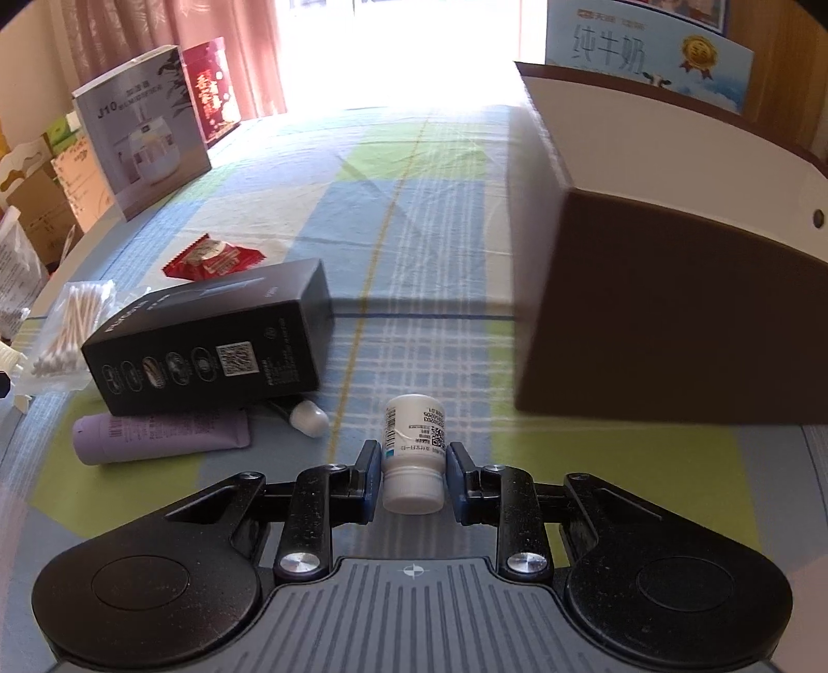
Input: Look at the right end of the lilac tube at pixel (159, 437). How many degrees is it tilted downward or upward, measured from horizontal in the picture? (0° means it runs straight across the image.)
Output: up by 6 degrees
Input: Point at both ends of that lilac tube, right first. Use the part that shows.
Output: (248, 427) and (73, 444)
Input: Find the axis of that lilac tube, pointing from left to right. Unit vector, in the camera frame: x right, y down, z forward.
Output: [0.95, -0.10, 0.30]
